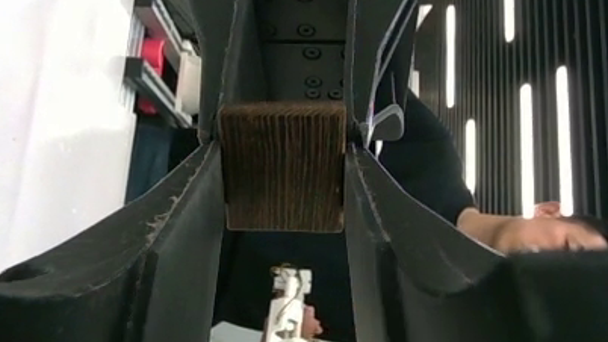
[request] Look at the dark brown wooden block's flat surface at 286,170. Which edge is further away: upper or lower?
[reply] the lower edge
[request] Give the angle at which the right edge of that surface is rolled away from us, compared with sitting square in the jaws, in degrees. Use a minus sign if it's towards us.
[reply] -4
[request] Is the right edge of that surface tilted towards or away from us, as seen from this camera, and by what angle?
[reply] 6° towards us
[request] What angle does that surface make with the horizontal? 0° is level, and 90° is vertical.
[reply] 86°
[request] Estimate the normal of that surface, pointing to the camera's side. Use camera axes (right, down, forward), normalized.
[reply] [-0.07, 0.53, -0.84]
